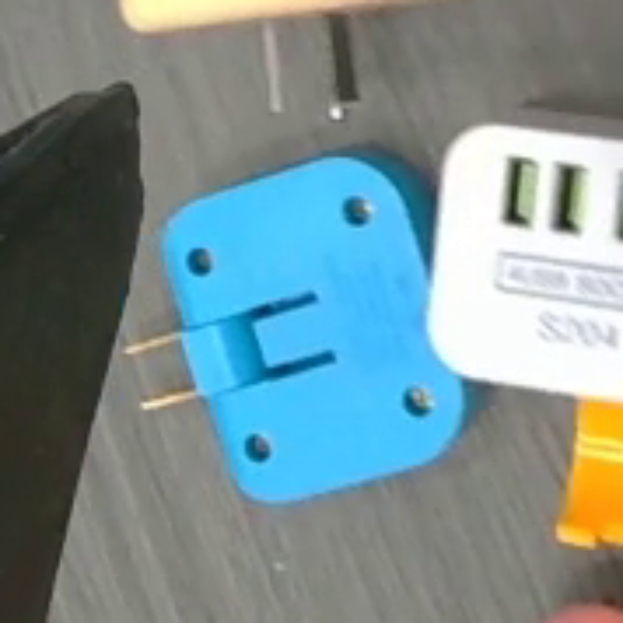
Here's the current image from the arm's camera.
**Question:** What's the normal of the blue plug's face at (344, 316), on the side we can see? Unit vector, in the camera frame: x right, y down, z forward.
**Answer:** (-0.35, 0.21, -0.91)

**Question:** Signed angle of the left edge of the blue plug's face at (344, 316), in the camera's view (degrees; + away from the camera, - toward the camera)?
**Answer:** 20

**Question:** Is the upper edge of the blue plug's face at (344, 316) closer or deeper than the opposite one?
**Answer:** Closer

